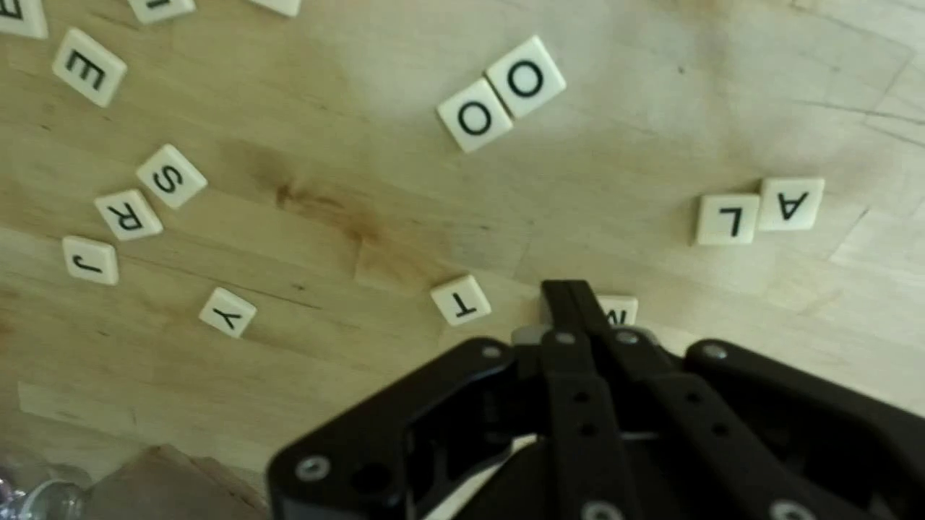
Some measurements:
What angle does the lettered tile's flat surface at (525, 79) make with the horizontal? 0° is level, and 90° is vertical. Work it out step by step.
Normal (right, down, forward): [-0.09, 0.52, -0.85]
Up: [-0.09, 0.51, -0.85]
Result: 0 degrees
